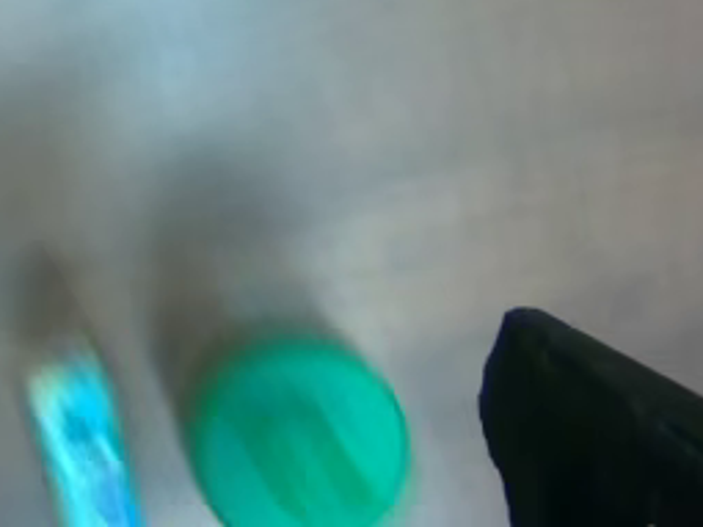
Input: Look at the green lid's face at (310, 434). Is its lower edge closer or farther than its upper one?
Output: farther
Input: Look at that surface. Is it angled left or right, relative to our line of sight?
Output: right
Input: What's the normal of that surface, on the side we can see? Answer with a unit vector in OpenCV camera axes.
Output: [0.32, 0.21, -0.93]
